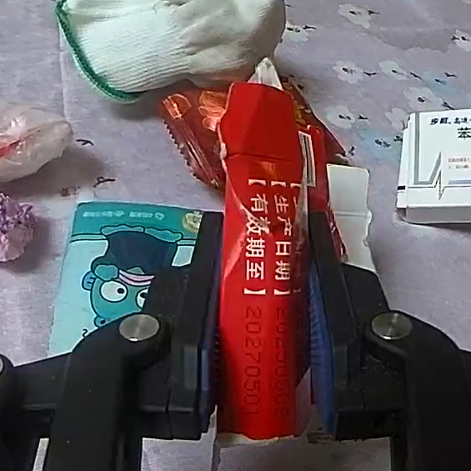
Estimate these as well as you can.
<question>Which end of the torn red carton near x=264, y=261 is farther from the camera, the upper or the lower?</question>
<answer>upper</answer>
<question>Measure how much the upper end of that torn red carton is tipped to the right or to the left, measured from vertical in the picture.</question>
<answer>1° right</answer>
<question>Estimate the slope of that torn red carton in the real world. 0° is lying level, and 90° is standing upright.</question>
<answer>20°</answer>
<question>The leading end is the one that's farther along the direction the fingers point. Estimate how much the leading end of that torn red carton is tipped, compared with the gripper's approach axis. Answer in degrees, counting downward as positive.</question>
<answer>-46</answer>
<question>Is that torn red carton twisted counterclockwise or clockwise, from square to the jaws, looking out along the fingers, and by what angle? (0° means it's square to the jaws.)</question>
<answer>1° CW</answer>
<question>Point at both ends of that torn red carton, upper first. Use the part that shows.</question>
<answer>x=266, y=81 and x=261, y=439</answer>
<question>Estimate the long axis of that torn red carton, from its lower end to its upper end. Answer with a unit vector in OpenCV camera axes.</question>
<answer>[0.03, -0.98, 0.22]</answer>
